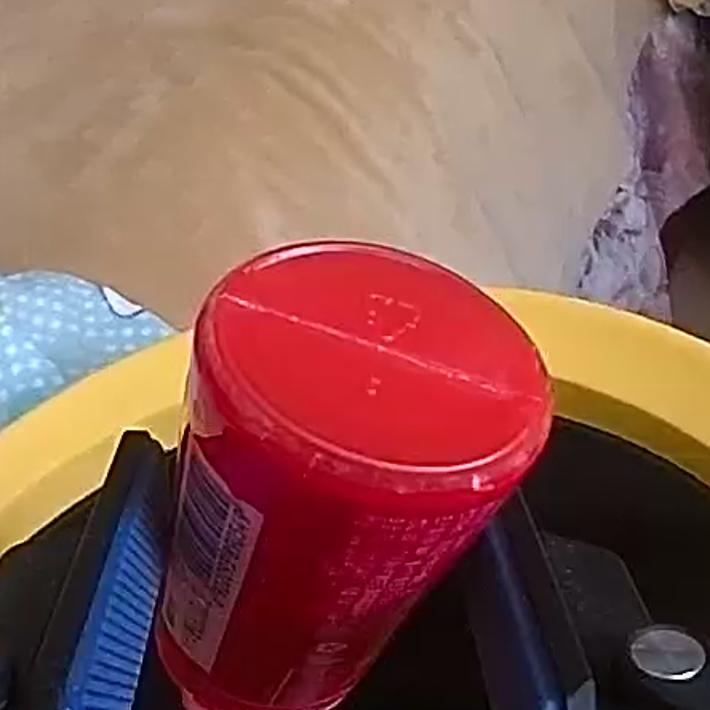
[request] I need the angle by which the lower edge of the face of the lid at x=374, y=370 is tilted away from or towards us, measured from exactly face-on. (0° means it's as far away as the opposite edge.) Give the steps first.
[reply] Normal (right, down, forward): (0.21, -0.61, -0.76)
Result: Towards by 38 degrees.
